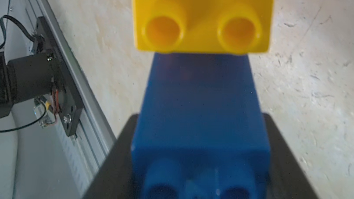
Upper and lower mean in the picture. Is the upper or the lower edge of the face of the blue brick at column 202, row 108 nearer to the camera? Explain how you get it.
Normal (right, down, forward): (-0.01, -0.72, -0.70)
Result: Lower
